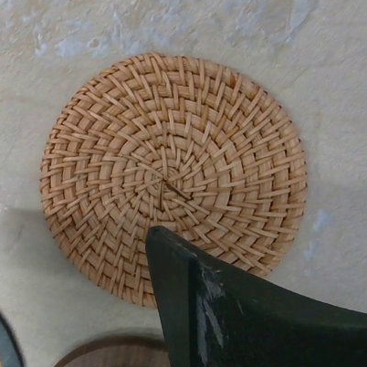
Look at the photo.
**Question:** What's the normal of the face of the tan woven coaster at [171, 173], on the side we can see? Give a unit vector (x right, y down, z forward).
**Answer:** (0.07, 0.01, -1.00)

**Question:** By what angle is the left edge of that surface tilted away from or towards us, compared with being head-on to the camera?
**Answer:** towards by 3 degrees

